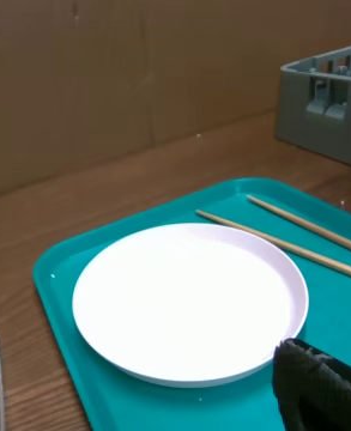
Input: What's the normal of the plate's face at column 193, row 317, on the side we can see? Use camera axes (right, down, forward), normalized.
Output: x=-0.08, y=-0.85, z=-0.52
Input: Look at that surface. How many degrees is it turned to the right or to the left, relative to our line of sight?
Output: 3 deg to the left
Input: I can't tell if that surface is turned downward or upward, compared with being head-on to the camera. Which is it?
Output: upward
